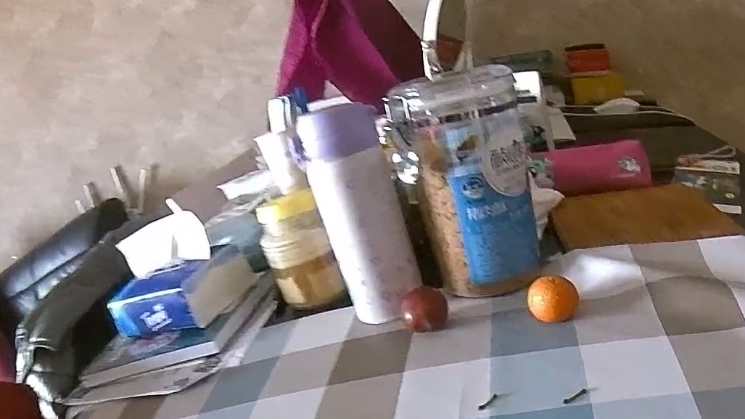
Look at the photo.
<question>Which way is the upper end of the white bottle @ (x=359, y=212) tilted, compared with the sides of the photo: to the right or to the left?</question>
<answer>To the left</answer>
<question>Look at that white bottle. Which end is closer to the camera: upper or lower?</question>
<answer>The upper end</answer>
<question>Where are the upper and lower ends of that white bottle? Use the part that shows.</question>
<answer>(x=327, y=106) and (x=392, y=320)</answer>
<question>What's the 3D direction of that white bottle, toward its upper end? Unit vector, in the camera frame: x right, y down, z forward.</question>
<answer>(-0.28, -0.93, -0.23)</answer>
